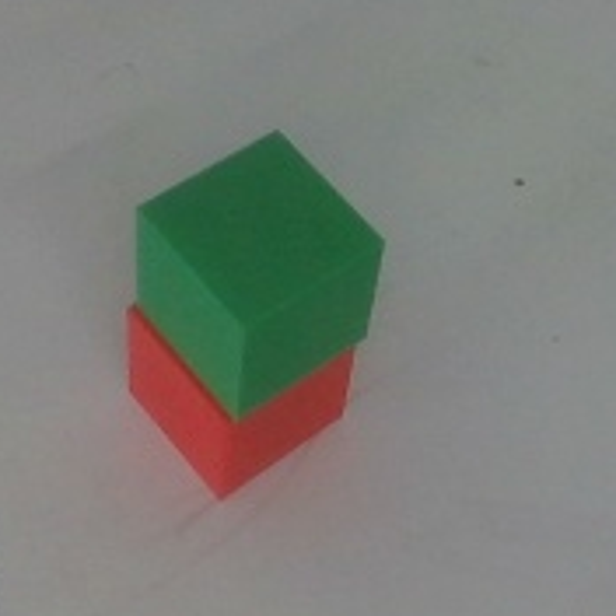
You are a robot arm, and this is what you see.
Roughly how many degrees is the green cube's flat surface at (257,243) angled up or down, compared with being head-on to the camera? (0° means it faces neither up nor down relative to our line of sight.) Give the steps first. Normal (right, down, forward): [0.09, -0.52, -0.85]
Result: up by 34°
